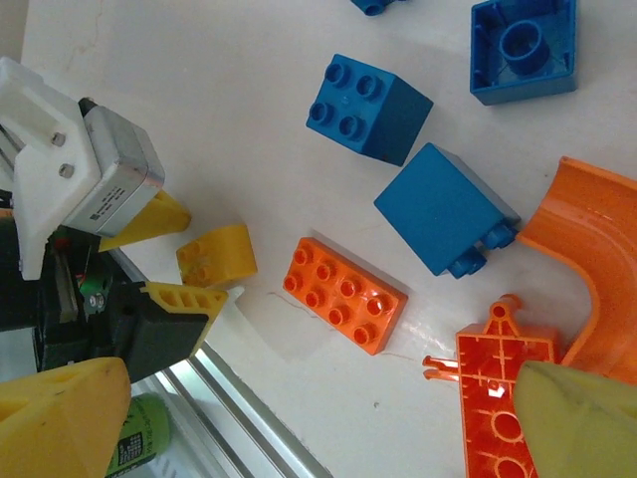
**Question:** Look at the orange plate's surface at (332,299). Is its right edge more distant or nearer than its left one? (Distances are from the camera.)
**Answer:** nearer

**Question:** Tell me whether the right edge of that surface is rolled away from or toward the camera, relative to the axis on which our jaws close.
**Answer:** toward

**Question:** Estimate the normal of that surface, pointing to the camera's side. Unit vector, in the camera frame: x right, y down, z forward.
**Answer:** [-0.59, -0.02, -0.81]

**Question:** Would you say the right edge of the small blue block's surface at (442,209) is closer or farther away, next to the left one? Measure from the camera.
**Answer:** closer

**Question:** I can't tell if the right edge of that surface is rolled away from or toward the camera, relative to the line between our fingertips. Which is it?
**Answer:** toward

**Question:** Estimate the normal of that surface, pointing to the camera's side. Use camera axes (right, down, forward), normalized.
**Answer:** [-0.60, 0.01, -0.80]

